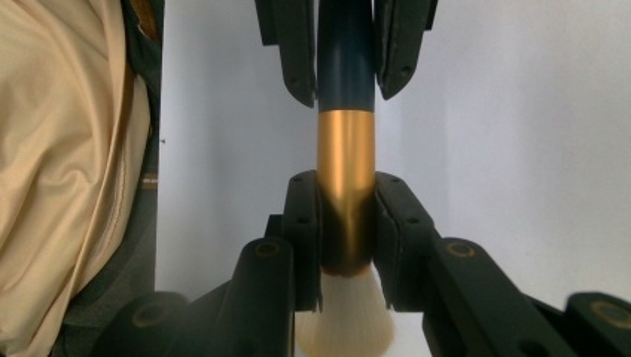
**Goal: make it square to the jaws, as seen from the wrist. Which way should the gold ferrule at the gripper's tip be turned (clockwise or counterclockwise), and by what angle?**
Turn it 1 degree clockwise

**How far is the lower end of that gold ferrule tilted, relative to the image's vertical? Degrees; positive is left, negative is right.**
-1

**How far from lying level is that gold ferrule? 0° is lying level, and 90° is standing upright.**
0 degrees

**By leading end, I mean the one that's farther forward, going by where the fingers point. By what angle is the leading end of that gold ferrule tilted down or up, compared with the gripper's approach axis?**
72 degrees up

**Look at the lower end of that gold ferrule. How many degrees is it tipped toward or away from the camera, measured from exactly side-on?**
3 degrees away

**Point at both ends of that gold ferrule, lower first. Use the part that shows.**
(347, 275) and (345, 111)

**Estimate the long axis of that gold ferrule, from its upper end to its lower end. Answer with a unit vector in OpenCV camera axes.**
x=0.02, y=1.00, z=0.00

